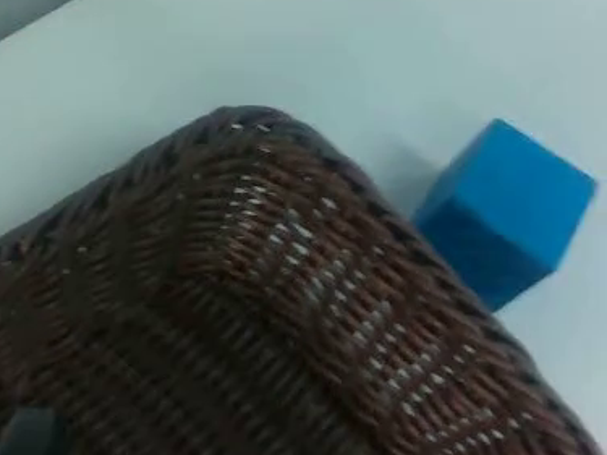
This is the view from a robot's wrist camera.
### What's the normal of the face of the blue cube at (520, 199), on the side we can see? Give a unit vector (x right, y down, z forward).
x=0.32, y=-0.42, z=-0.85

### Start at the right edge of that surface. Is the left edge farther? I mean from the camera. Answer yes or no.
no

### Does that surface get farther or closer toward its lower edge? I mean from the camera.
closer

